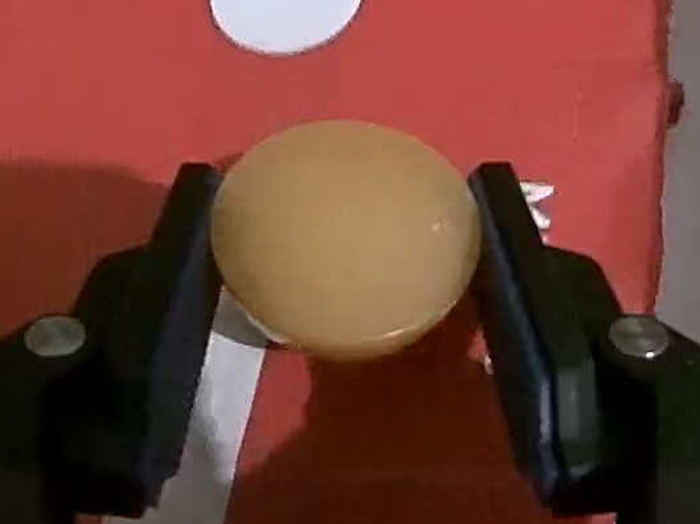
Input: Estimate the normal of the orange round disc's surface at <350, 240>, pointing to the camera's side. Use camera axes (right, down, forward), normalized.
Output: [0.04, -0.38, -0.93]
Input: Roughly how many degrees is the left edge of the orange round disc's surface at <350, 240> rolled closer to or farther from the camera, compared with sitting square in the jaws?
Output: Closer by 2°
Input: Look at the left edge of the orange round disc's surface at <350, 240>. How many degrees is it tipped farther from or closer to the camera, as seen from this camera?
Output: Closer by 2°
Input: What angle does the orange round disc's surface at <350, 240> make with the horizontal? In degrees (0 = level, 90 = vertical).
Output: 9°
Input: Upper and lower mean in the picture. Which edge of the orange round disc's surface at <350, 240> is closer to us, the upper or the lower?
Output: Lower
